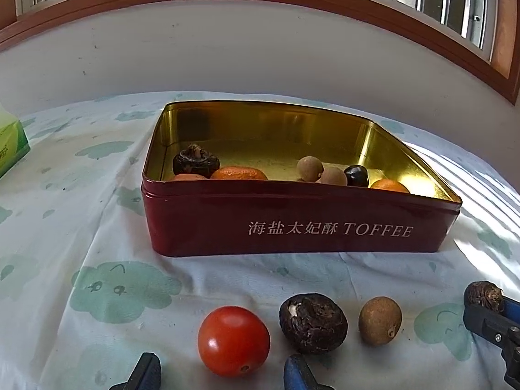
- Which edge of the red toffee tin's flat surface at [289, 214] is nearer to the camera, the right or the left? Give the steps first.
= Normal (right, down, forward): (0.18, 0.51, -0.84)
Result: Left
